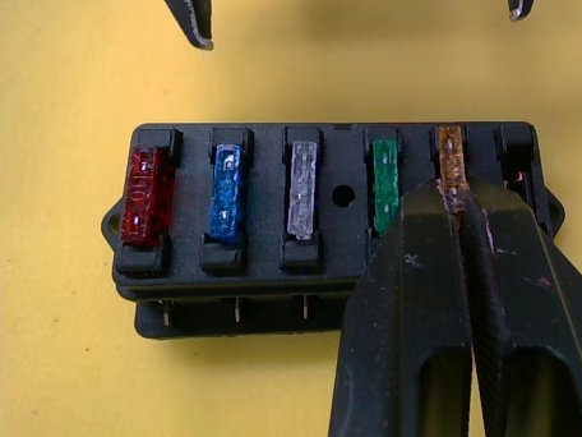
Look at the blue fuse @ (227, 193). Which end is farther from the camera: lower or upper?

the upper end

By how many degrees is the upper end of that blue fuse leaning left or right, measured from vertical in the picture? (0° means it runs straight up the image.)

4 degrees right

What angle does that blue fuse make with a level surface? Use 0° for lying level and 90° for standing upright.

6 degrees

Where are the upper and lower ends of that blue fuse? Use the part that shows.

(230, 144) and (224, 243)

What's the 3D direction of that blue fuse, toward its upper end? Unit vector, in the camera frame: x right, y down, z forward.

[-0.01, -0.94, 0.35]

